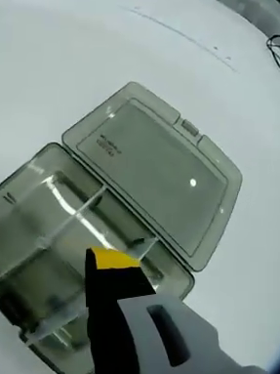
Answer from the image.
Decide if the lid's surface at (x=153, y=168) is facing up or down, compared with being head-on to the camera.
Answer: up
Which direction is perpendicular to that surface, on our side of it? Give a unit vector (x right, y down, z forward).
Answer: x=0.33, y=-0.35, z=-0.88
